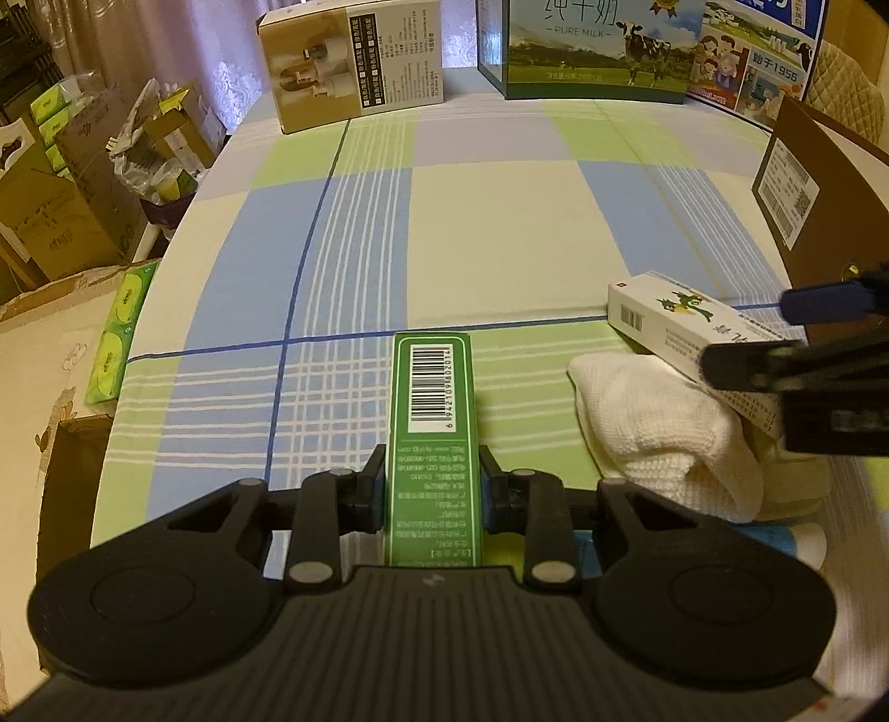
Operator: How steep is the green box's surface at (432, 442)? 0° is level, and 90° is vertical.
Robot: 4°
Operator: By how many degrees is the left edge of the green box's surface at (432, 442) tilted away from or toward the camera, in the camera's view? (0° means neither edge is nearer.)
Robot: 0°
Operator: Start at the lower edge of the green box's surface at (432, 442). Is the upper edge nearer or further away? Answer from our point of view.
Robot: Further away
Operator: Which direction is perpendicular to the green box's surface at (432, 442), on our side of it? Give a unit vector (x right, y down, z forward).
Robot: x=0.02, y=-0.56, z=-0.83
